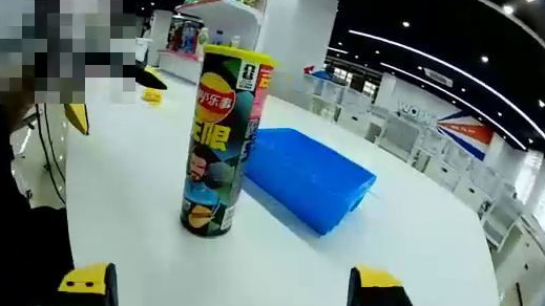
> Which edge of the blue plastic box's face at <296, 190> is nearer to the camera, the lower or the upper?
upper
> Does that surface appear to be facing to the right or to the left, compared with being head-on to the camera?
left
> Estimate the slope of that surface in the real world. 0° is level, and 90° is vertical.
85°
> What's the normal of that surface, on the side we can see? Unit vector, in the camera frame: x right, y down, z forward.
x=-0.66, y=0.19, z=-0.73
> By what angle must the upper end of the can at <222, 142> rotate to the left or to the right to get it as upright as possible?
0°
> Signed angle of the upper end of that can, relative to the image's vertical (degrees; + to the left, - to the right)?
-12
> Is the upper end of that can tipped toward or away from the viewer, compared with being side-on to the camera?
toward
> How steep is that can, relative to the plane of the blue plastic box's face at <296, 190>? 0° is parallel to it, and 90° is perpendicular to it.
4°
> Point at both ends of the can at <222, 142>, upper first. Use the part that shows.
<243, 49> and <203, 236>
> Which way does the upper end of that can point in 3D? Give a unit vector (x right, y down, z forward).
x=0.29, y=-0.88, z=-0.38
